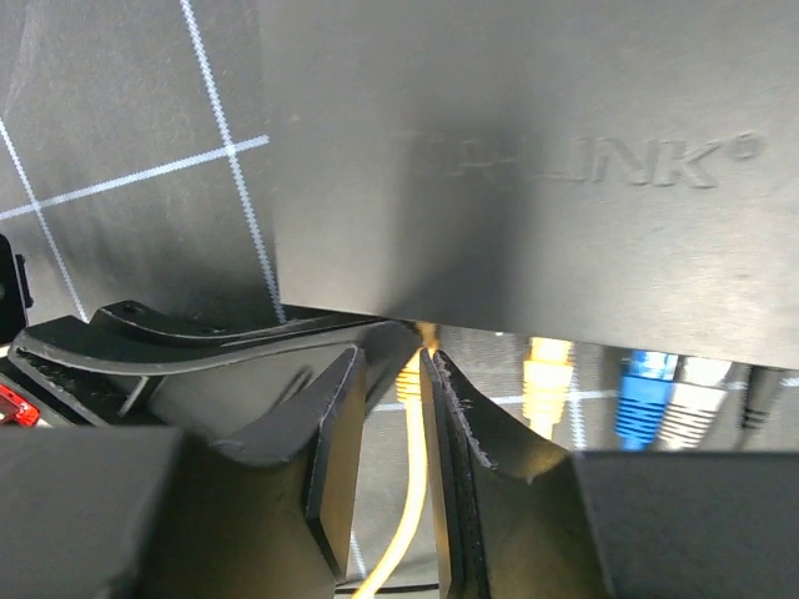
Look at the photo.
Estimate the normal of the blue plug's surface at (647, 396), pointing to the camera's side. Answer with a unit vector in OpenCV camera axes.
(-0.32, 0.31, -0.89)

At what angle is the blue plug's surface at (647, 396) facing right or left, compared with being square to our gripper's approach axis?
Left by 21°

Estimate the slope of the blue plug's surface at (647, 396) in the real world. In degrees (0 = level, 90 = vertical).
2°

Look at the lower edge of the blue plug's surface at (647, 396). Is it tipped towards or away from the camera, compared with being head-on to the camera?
Away

